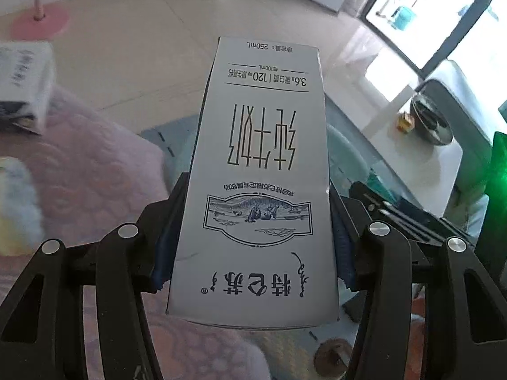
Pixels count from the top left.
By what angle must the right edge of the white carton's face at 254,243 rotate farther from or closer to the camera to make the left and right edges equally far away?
Turn it closer to the camera by 3°

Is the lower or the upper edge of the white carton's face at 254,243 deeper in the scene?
The upper edge

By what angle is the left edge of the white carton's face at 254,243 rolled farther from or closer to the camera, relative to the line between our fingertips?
Closer to the camera by 2°

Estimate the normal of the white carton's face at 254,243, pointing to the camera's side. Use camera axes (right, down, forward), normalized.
[0.05, -0.41, -0.91]

